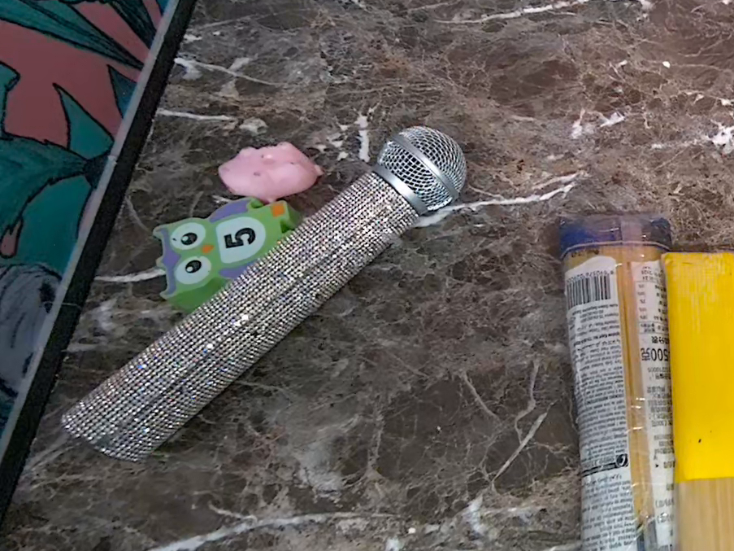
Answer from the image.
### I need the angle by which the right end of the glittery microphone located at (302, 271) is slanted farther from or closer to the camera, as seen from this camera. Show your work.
Ends: right (454, 142); left (95, 448)
Axis, left to right (right, down, forward): (0.69, -0.72, -0.02)
Result: closer by 4 degrees

